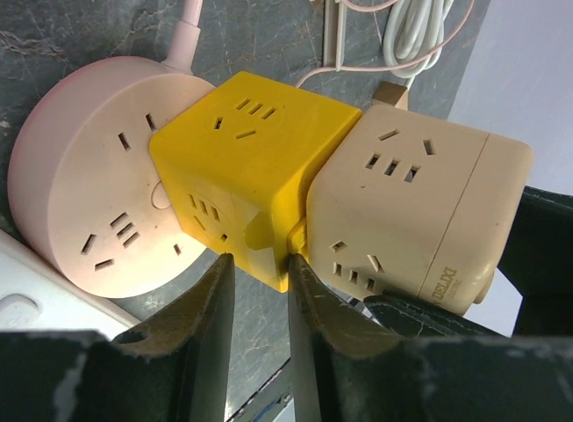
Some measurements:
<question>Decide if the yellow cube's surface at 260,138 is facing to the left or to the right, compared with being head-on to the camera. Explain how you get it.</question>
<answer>Normal (right, down, forward): [-0.07, -0.60, -0.80]
Result: left</answer>
